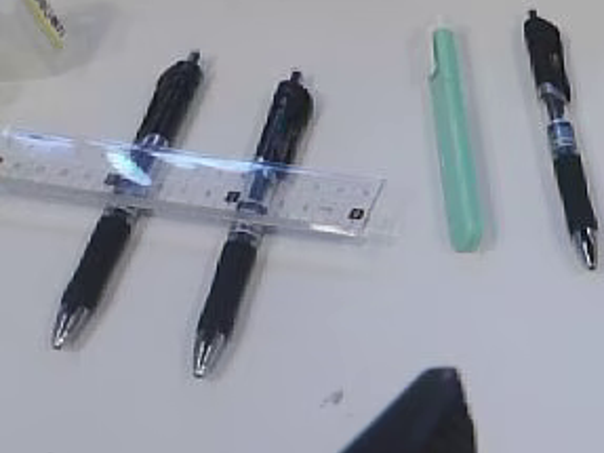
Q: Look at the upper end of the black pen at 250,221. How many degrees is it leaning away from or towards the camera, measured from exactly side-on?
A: 33 degrees away
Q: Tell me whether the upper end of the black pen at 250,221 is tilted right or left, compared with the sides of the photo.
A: Right
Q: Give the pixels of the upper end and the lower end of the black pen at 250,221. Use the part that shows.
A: 301,73 and 197,377
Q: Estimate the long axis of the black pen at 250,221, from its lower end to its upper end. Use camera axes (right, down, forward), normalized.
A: x=0.22, y=-0.81, z=0.54
